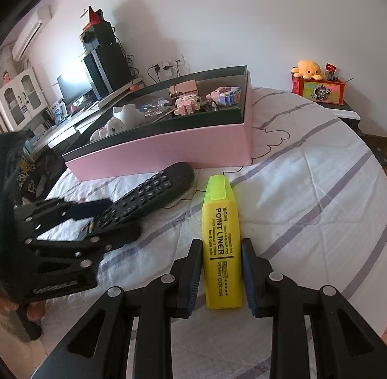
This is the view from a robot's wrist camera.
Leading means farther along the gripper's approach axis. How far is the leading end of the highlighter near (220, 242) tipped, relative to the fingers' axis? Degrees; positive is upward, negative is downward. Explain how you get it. Ends: upper (218, 174); lower (223, 308)
Axis, lower to upper (right, down, forward): (0.04, -0.83, 0.55)
Fingers: (0.14, -0.20, 0.97)
Result: 45
